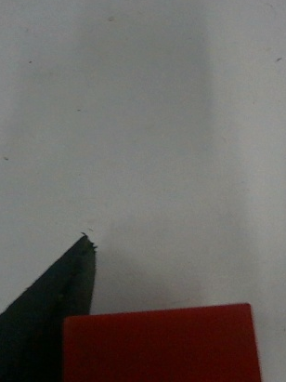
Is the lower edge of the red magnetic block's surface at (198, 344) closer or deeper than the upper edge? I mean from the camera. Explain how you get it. Normal (right, down, forward): [-0.06, -0.57, -0.82]
Result: Closer.
